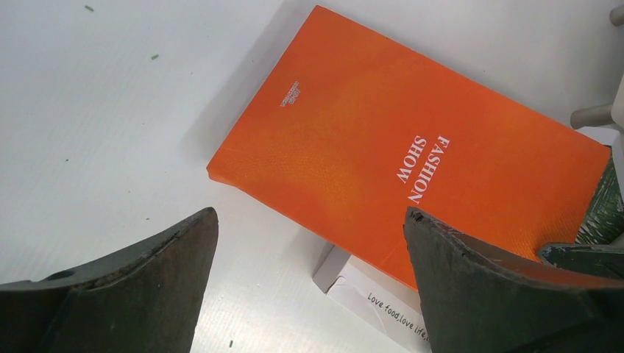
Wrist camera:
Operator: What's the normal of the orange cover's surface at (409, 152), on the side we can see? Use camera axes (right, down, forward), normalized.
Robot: [-0.02, -0.23, -0.97]
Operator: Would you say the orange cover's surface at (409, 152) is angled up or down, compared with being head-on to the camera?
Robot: up
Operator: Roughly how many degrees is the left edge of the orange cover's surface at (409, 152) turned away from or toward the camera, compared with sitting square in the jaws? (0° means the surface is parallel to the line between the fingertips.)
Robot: away from the camera by 1°
